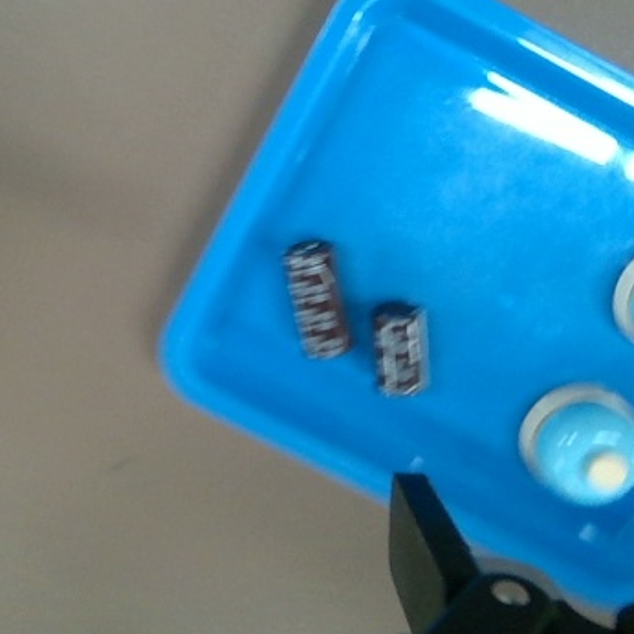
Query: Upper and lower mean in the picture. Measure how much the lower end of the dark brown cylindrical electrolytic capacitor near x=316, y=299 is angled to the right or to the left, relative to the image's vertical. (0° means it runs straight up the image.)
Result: to the right by 12 degrees
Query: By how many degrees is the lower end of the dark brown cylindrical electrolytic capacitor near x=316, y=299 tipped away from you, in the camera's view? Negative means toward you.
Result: 19
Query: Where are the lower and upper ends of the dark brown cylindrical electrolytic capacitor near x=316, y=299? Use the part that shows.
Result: x=328, y=357 and x=304, y=241
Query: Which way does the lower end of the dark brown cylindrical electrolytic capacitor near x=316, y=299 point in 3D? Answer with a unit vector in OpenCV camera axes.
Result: [0.18, 0.92, 0.34]
